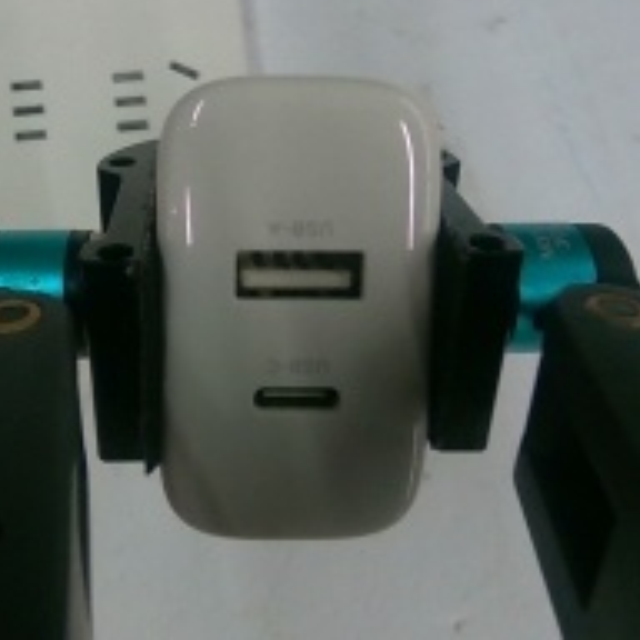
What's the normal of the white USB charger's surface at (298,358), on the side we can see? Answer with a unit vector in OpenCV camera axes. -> (0.11, 0.24, -0.96)
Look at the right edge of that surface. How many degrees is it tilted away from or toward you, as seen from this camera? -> 5° away from me
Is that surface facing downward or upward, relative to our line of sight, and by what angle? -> 17° downward
